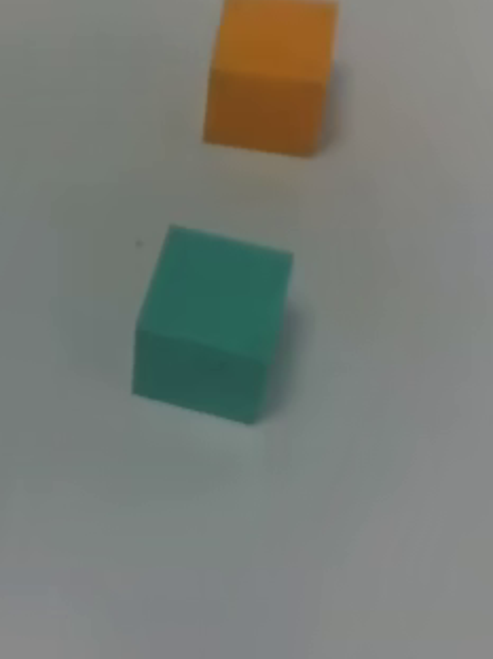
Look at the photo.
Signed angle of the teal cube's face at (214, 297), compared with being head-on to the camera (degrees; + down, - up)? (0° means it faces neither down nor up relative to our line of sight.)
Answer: -33
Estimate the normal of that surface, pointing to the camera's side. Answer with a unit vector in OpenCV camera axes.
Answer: (0.09, -0.52, -0.85)
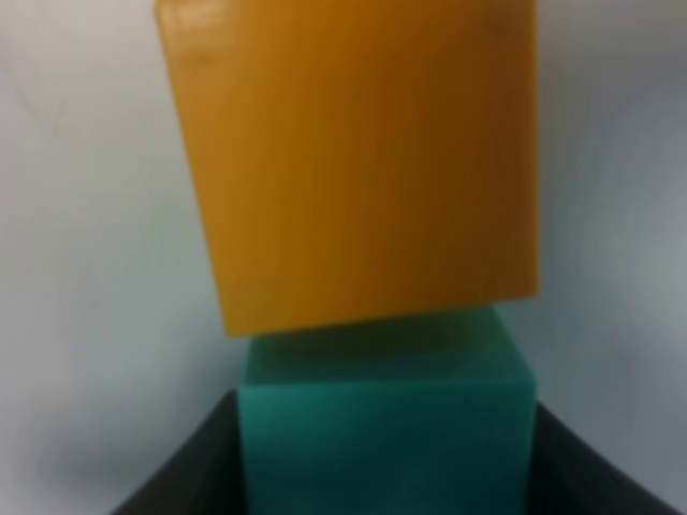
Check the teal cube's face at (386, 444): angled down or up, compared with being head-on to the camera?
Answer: down
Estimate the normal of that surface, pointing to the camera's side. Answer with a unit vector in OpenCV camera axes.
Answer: (0.01, 0.30, -0.95)
